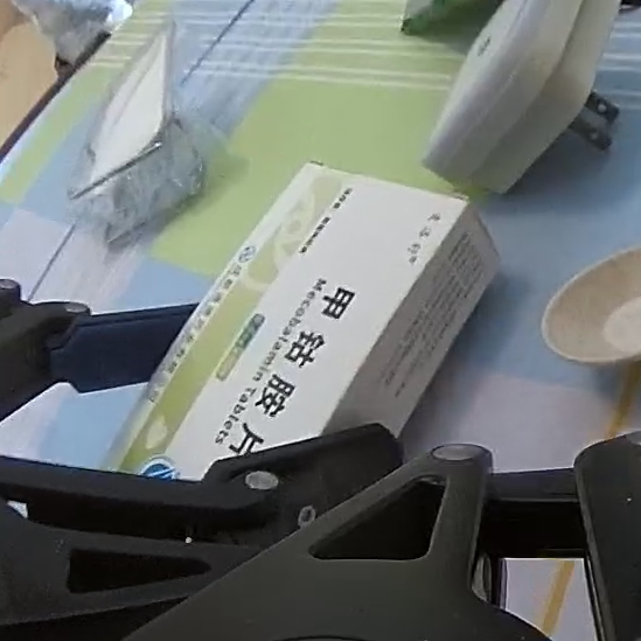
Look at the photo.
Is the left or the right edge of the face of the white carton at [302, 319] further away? The left edge
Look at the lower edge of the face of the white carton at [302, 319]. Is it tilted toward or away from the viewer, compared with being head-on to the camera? Toward the viewer
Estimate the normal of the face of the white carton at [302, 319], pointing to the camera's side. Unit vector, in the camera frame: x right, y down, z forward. [-0.51, -0.57, -0.64]
